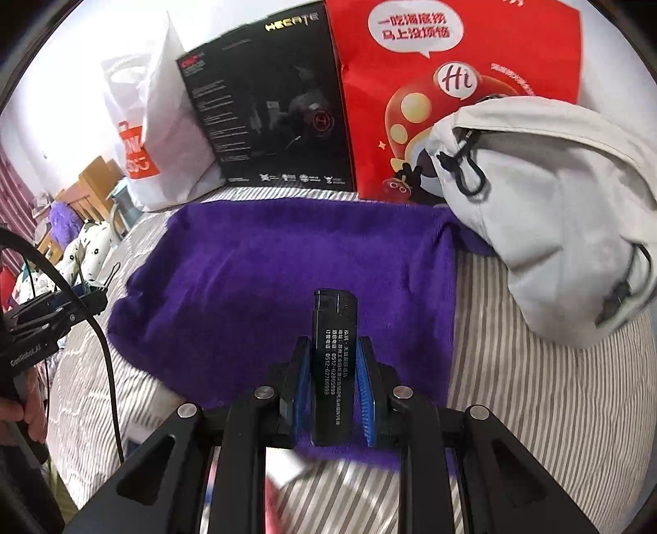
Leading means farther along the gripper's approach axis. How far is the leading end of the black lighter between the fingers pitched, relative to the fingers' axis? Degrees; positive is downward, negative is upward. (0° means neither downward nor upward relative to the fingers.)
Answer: -51
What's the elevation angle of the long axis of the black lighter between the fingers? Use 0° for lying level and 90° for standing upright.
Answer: 10 degrees
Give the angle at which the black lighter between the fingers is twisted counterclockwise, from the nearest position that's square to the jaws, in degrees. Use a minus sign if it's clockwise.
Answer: -2
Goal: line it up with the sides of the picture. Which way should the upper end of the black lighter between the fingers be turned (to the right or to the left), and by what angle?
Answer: turn it 2 degrees to the left
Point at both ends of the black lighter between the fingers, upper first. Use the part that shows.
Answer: (335,289) and (330,446)
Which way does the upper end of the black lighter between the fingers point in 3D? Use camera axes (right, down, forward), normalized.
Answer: [0.04, -0.89, 0.45]
